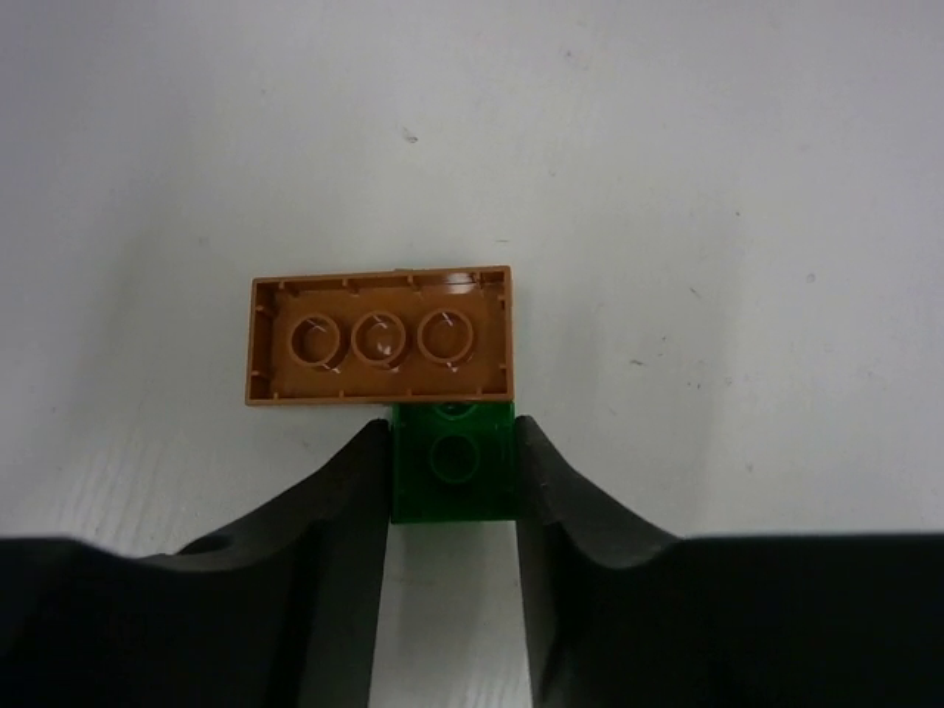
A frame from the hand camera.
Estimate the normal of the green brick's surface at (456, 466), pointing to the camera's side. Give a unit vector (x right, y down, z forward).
x=0.12, y=-0.22, z=-0.97
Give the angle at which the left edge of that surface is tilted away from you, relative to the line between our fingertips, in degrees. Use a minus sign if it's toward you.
-8
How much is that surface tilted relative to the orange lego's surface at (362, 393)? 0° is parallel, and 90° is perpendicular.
3°
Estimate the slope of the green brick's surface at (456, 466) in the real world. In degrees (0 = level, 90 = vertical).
6°
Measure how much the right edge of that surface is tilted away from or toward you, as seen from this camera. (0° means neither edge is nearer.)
5° away
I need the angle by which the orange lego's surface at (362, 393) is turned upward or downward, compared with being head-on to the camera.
11° up
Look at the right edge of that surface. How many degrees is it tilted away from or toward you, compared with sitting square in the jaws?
5° away
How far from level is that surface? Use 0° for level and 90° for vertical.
9°
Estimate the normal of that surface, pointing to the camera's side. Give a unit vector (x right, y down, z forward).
x=0.07, y=-0.26, z=-0.96
